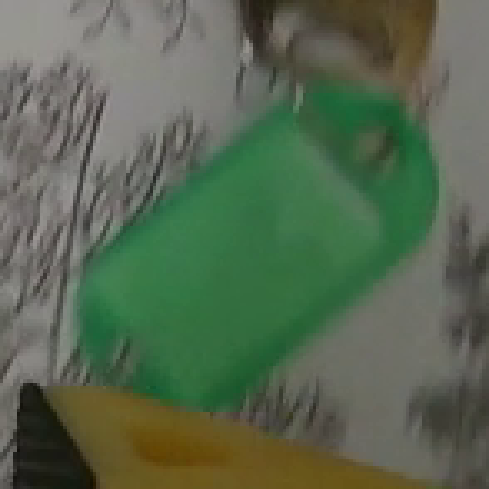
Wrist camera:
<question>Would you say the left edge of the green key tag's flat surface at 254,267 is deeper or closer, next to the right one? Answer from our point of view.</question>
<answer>Closer.</answer>
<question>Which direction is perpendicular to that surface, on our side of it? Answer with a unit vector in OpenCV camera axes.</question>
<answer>(0.35, -0.09, -0.93)</answer>
